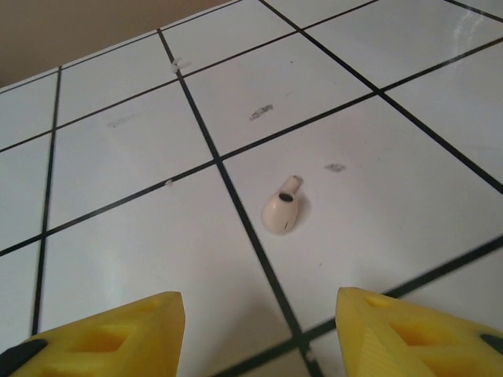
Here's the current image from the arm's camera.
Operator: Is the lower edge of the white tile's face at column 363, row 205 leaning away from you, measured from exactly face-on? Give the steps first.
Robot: Normal (right, down, forward): (-0.20, -0.62, -0.76)
Result: No
